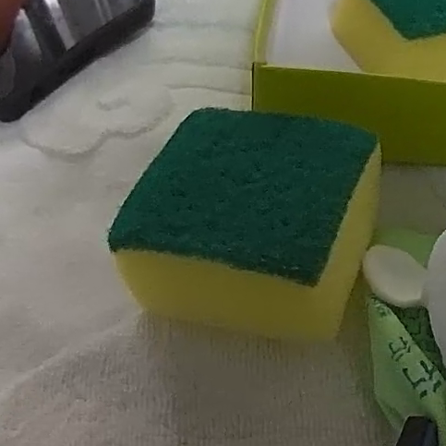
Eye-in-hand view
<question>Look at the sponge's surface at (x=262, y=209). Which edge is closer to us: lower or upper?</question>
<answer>lower</answer>
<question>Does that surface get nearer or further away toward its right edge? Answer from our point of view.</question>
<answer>nearer</answer>
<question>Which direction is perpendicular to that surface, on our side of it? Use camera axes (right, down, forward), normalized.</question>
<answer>[-0.22, -0.64, -0.73]</answer>
